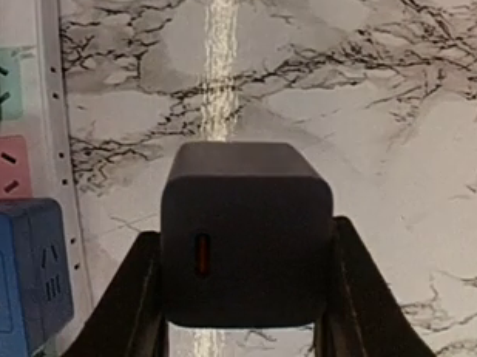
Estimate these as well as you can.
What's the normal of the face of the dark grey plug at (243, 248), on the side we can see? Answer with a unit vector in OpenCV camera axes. x=0.02, y=0.18, z=-0.98
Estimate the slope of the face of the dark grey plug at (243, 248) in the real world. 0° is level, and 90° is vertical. 7°
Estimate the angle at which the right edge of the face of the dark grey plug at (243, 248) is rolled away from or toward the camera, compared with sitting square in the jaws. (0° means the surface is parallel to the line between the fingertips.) 0°
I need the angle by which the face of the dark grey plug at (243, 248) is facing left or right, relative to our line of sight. Right by 2°
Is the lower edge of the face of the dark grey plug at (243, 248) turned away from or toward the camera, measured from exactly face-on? Away from the camera
